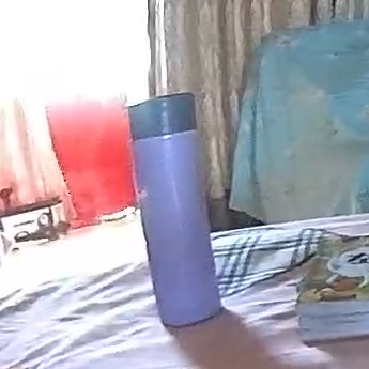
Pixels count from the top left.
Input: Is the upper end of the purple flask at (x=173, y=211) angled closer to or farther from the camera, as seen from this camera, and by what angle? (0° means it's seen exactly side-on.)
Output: Closer by 7 degrees
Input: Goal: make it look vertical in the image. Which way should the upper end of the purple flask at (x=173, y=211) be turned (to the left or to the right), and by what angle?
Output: Turn it right by 7 degrees
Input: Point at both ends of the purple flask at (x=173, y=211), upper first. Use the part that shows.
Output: (x=163, y=95) and (x=190, y=326)
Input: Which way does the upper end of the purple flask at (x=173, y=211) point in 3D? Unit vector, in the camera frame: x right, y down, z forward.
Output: [-0.12, -0.99, -0.09]
